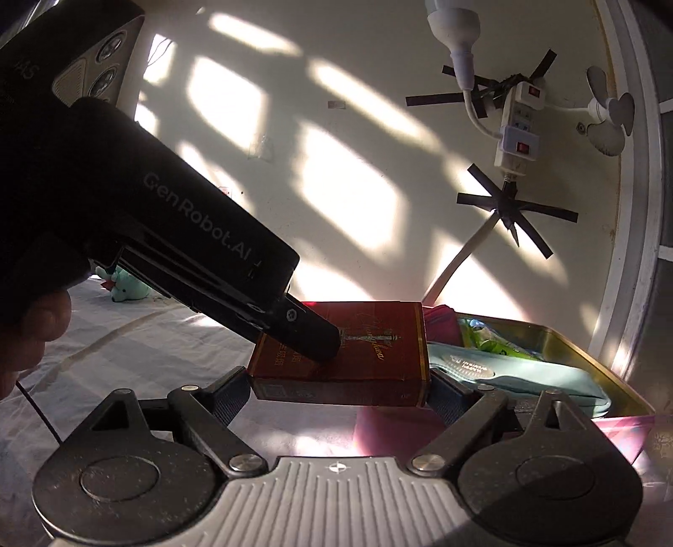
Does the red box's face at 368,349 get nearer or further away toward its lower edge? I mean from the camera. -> Nearer
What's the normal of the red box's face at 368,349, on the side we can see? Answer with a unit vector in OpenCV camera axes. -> (-0.03, -0.81, -0.59)
